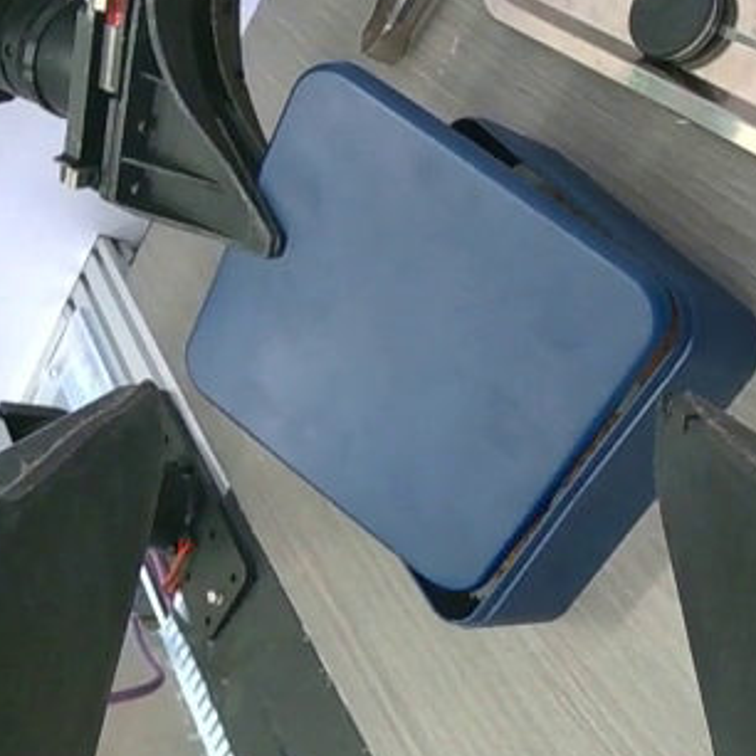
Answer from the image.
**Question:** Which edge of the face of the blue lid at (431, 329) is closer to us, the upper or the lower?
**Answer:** Upper

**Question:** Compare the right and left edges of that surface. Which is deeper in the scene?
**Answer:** Left

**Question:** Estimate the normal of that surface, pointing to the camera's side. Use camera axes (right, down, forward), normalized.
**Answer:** (-0.51, 0.27, -0.82)

